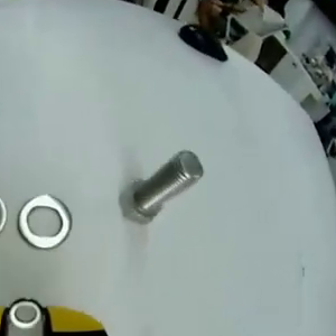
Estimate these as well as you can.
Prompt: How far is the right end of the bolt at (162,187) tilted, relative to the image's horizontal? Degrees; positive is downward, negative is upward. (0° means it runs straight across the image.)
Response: -37

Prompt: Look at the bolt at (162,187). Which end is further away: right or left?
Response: Left

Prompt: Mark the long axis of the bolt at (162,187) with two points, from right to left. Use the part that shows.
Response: (198,158) and (125,214)

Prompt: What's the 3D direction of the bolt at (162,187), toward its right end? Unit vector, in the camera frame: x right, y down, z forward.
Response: x=0.57, y=-0.47, z=-0.68

